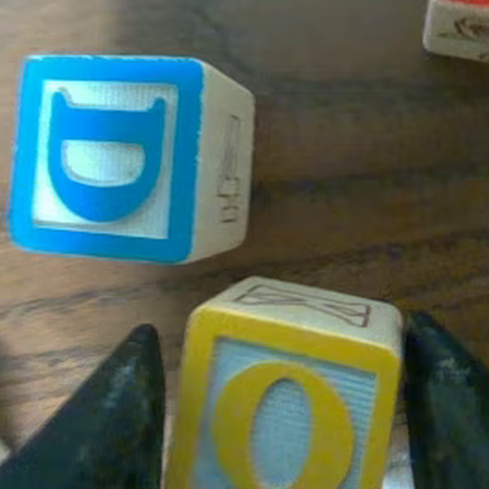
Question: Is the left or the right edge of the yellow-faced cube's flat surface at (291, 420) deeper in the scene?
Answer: the left edge

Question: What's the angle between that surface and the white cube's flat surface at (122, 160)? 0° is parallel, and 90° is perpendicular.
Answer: 3 degrees

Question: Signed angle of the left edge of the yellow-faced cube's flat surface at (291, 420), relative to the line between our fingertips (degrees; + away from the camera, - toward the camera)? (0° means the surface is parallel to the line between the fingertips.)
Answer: 11

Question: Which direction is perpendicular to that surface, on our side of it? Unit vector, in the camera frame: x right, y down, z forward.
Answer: x=-0.23, y=0.05, z=-0.97

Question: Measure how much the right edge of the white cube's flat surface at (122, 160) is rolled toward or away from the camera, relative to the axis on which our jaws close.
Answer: toward the camera by 12 degrees

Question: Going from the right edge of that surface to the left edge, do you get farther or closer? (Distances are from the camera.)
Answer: farther

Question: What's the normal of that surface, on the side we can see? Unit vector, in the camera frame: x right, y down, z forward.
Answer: x=-0.25, y=0.08, z=-0.96

